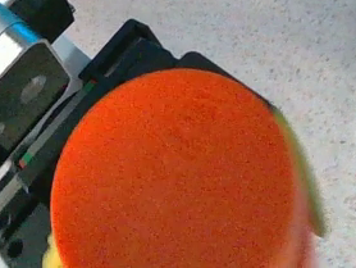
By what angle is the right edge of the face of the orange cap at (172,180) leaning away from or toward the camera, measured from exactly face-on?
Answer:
10 degrees toward
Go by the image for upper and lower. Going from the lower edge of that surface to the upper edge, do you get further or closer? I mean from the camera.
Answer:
Further
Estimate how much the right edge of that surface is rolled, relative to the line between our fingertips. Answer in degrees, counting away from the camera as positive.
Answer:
-10
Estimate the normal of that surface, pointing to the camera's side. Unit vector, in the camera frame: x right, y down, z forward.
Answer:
[-0.16, -0.37, -0.91]
